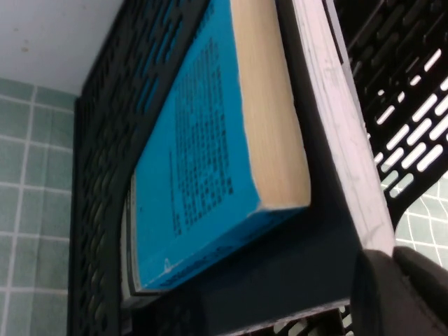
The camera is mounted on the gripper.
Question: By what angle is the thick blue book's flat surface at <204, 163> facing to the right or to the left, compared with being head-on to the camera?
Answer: 64° left.

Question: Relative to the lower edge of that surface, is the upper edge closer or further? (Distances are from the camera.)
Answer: Further.

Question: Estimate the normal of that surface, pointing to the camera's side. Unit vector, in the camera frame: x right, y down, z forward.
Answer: x=-0.87, y=-0.12, z=-0.48

